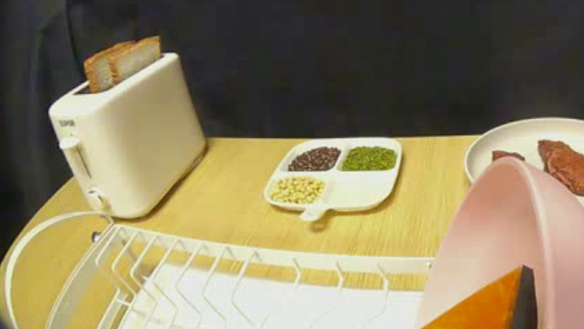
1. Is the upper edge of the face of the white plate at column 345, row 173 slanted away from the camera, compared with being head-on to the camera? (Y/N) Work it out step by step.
Normal (right, down, forward): [-0.23, -0.85, -0.48]
Result: Y
